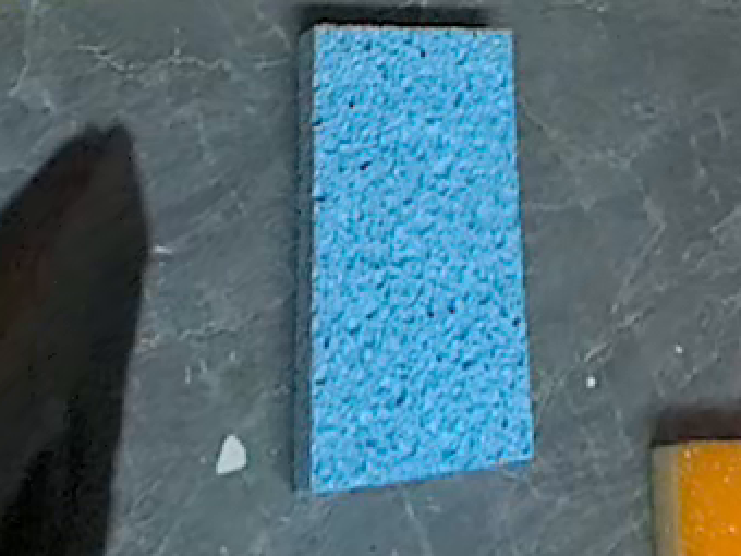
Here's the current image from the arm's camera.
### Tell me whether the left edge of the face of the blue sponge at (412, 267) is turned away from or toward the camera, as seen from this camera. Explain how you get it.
Normal (right, down, forward): [0.44, -0.09, -0.90]
Result: toward

